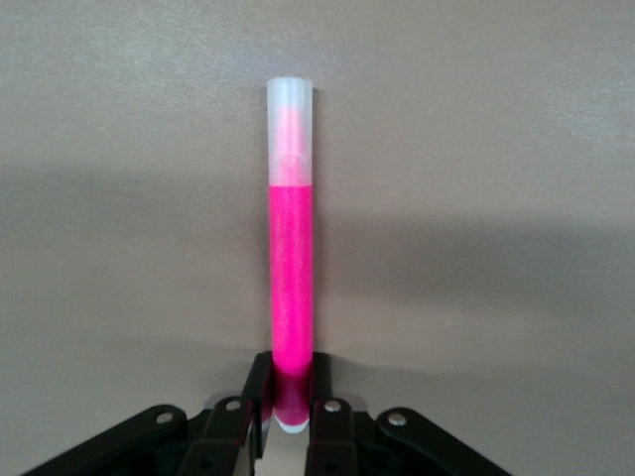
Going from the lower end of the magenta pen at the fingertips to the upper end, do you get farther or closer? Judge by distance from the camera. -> Closer
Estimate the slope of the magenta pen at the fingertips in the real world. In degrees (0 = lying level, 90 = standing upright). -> 2°
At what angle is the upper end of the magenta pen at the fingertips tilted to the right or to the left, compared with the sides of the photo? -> Left by 1°
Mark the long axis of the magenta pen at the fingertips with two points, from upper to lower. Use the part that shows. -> [288, 77] and [293, 432]
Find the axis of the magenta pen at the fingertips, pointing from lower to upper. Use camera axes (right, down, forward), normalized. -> (0.00, -0.99, -0.16)
